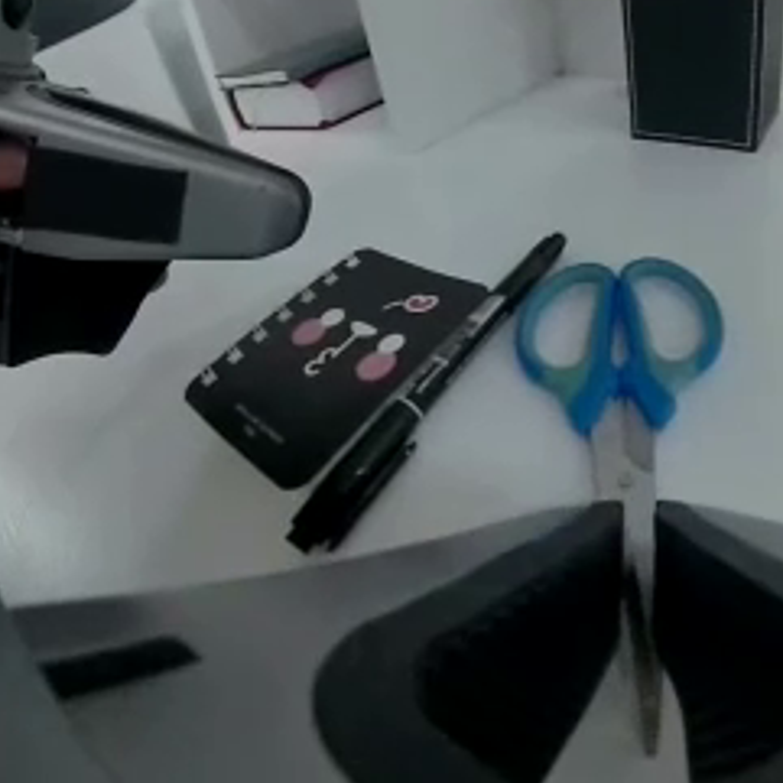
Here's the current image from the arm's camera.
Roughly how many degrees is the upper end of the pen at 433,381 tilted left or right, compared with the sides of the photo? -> right by 40 deg
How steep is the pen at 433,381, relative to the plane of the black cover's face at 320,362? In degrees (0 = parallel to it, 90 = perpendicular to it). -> 0 deg
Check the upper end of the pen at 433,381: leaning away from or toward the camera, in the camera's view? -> away
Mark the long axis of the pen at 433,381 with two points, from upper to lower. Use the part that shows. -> 560,232 and 299,548
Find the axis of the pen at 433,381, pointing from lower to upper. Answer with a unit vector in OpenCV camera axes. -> [0.62, -0.71, 0.34]
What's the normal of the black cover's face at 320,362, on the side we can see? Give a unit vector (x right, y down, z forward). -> [-0.34, -0.63, -0.70]
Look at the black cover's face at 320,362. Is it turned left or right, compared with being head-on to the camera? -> left
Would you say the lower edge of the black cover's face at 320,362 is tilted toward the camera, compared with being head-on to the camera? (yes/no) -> yes
